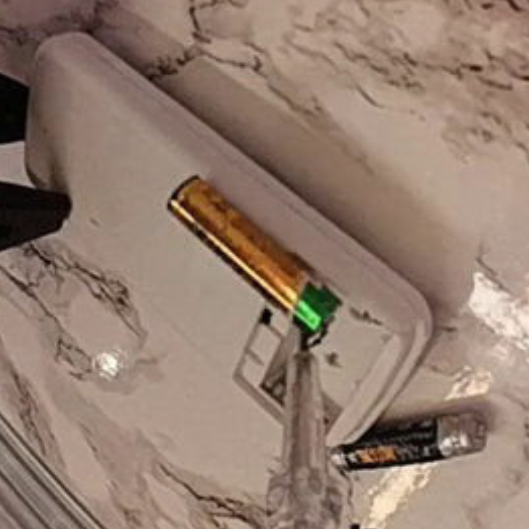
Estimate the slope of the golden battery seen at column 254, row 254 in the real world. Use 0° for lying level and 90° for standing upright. 4 degrees.
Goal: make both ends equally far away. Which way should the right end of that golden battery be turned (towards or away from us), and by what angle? Turn it 15 degrees away from us.
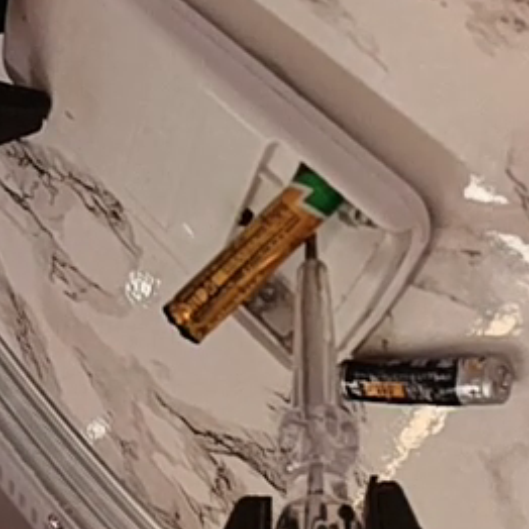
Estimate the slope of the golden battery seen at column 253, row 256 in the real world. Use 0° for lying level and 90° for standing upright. 45 degrees.
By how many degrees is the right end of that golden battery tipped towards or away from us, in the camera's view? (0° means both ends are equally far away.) 1 degree away.
